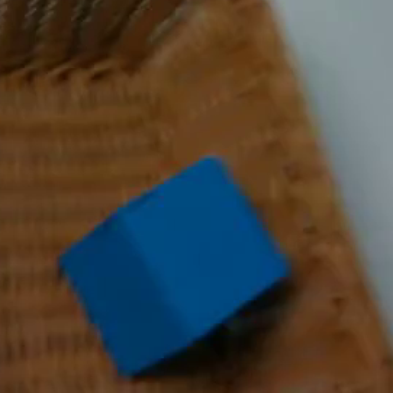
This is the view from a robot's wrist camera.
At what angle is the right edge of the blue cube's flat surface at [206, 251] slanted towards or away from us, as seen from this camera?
32 degrees away
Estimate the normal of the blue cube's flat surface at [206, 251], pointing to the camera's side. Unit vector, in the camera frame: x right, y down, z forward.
x=0.49, y=-0.33, z=-0.80
